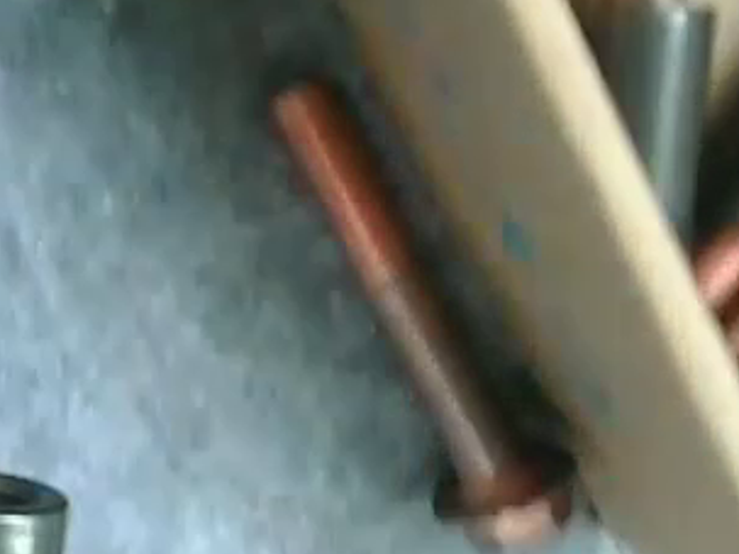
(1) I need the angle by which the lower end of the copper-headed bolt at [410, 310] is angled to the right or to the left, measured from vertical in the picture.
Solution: right by 27°
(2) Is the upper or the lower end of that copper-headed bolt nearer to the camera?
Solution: upper
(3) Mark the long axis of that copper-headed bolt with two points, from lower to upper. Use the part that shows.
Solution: [528, 544] and [296, 83]
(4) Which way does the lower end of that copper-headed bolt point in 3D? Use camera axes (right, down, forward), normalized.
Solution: x=0.43, y=0.85, z=0.29
